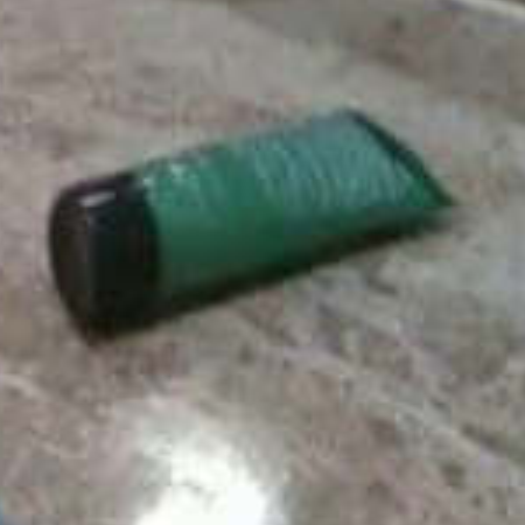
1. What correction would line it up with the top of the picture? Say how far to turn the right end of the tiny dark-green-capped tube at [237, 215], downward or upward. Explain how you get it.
Ends: right [440, 148]; left [53, 276]
Result: Turn it 18° down
